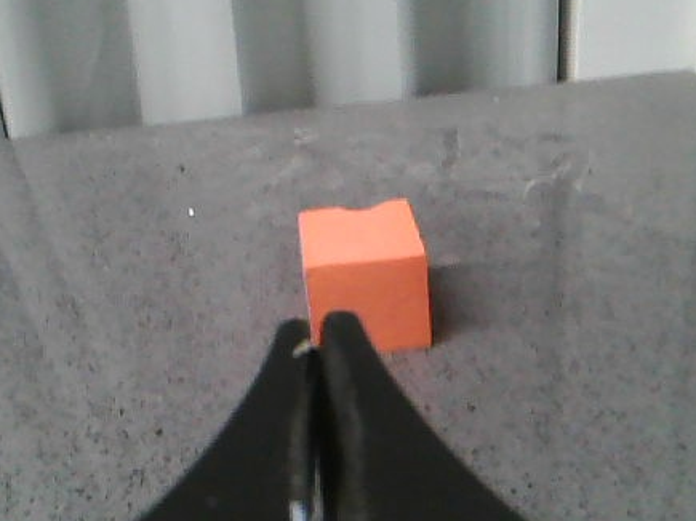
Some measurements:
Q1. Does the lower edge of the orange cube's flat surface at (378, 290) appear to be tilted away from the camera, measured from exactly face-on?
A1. Yes.

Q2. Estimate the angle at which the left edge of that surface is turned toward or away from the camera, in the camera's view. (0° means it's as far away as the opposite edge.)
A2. Toward the camera by 6°.

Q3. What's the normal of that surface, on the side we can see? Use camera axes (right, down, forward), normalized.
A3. x=0.06, y=0.55, z=-0.83

